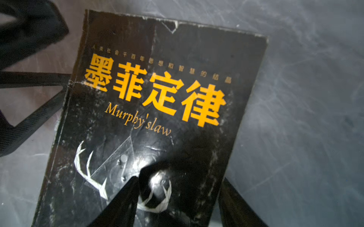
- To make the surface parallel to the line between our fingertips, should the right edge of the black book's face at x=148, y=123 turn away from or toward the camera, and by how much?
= Turn it 13° away from the camera
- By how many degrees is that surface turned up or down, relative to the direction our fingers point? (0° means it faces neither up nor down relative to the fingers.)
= 29° up
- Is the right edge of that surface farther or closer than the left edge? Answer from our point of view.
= Closer
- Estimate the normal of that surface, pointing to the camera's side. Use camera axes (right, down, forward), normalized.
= (-0.19, -0.02, -0.98)
